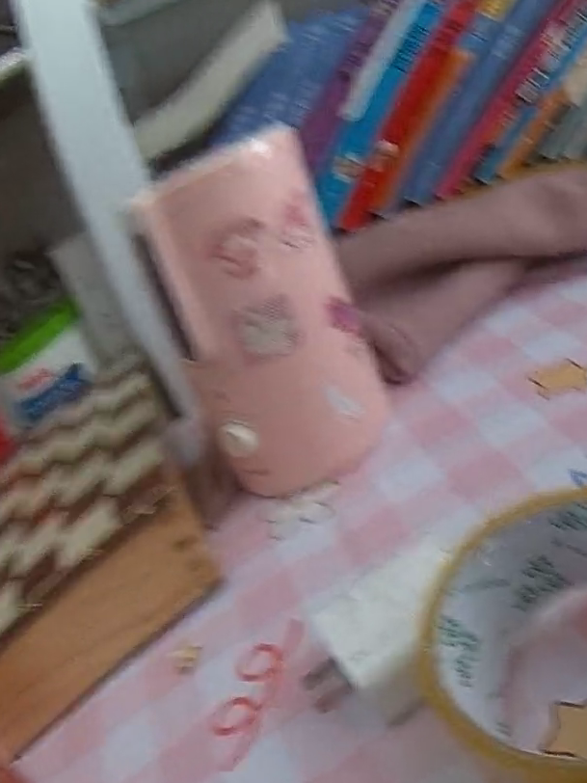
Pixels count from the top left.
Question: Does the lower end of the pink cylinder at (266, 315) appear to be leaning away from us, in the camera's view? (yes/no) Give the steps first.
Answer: Ends: lower (326, 480); upper (218, 150)
Axis, upper to lower (right, down, forward): [0.35, 0.86, 0.38]
Result: yes

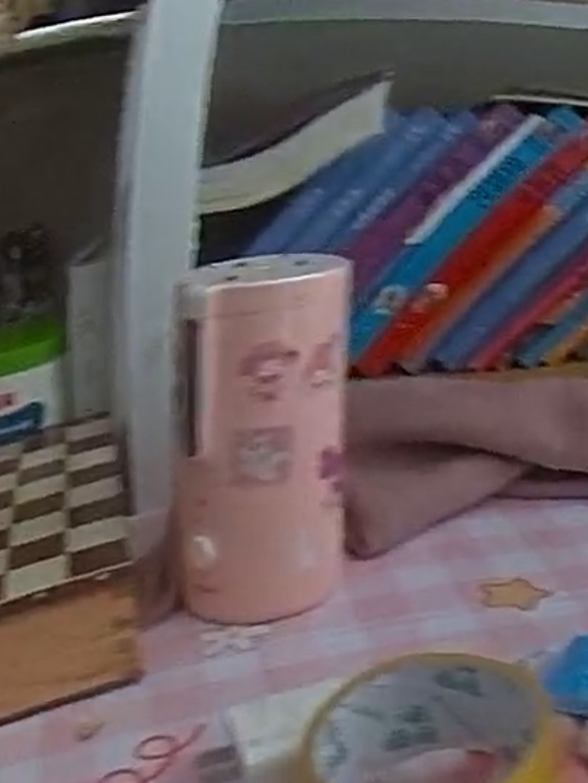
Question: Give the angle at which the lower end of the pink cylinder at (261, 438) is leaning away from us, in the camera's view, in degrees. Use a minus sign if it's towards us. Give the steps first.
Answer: Ends: lower (261, 622); upper (275, 256)
Axis, upper to lower (right, down, forward): [0.00, 0.96, 0.26]
Result: 18

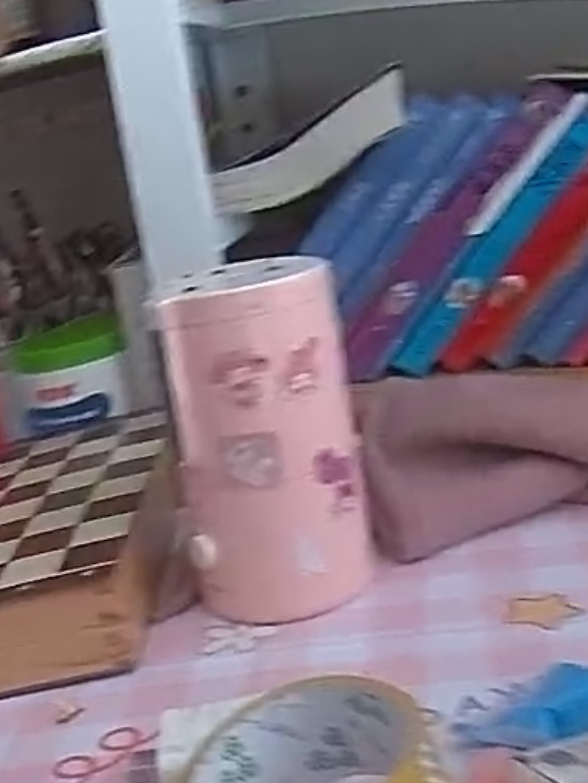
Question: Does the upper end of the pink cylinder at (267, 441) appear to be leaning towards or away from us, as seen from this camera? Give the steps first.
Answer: Ends: upper (243, 263); lower (294, 621)
Axis, lower to upper (right, down, forward): [-0.13, -0.96, -0.25]
Result: towards

